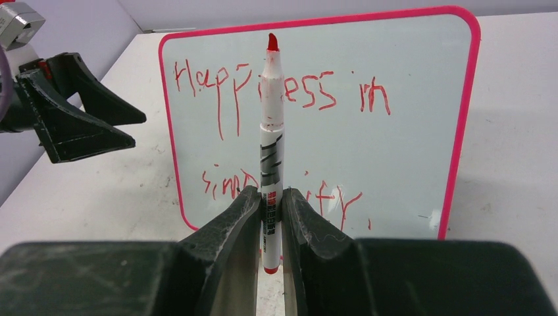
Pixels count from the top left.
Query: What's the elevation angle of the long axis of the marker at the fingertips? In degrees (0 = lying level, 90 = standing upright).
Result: 54 deg
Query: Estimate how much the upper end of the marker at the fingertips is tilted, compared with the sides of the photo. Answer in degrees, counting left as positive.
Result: 0
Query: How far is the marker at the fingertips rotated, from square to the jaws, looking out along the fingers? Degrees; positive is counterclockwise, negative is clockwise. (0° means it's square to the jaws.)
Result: 0
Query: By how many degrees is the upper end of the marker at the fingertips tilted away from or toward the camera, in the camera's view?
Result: 29 deg toward the camera
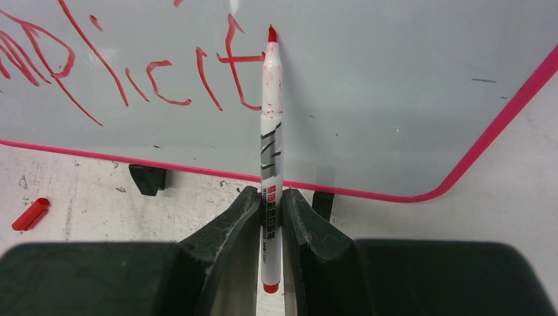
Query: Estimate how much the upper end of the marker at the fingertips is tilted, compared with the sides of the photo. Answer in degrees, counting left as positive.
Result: 0
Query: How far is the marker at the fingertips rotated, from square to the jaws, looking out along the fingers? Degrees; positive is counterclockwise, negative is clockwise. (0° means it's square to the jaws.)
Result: 0
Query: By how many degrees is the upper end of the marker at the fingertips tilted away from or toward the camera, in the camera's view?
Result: 19 deg toward the camera
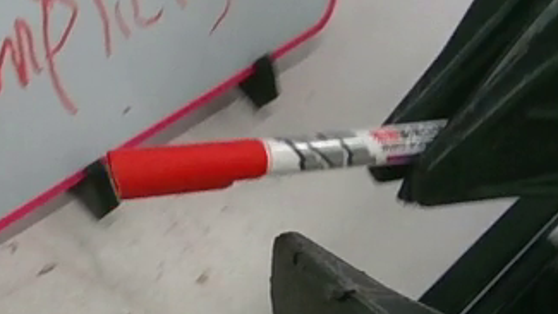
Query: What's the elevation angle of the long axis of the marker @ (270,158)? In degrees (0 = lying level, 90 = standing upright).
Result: 3 deg
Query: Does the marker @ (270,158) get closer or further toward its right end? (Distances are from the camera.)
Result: Further
